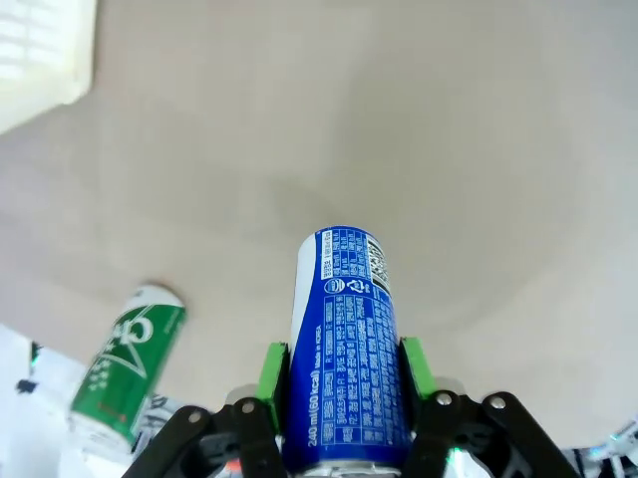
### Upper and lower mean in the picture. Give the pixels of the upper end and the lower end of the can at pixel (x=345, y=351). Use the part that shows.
(x=338, y=226) and (x=350, y=476)

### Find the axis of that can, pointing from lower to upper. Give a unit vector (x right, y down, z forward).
(0.02, -0.53, 0.85)

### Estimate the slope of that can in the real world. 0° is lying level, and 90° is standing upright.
86°

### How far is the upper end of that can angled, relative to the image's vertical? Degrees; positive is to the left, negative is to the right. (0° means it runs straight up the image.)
3

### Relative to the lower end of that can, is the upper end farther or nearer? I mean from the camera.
farther

